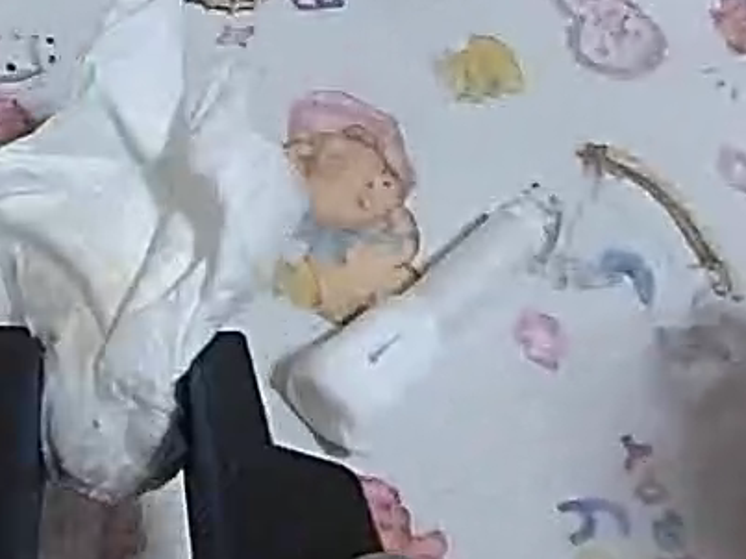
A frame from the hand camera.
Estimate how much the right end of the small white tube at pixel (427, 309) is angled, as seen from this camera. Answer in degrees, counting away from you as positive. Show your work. Ends: right (549, 193); left (300, 420)
Axis, left to right (right, down, forward): (0.59, -0.49, 0.64)
Result: 42
